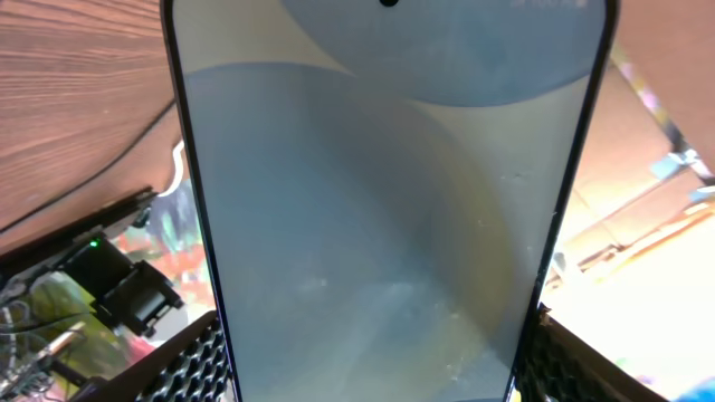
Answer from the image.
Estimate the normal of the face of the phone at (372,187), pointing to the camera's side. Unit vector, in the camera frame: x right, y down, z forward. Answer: x=-0.06, y=0.41, z=-0.91
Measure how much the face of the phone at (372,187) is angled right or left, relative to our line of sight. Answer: 1 deg left
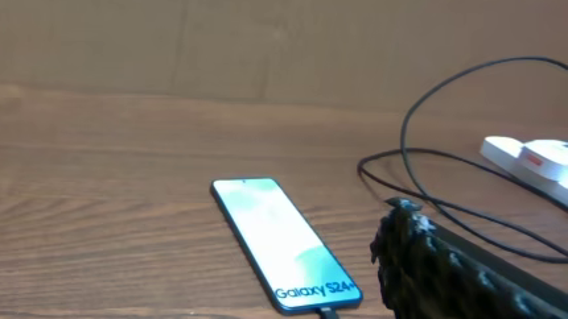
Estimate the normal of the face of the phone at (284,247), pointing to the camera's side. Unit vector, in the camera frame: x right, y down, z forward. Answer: x=0.25, y=-0.83, z=-0.49
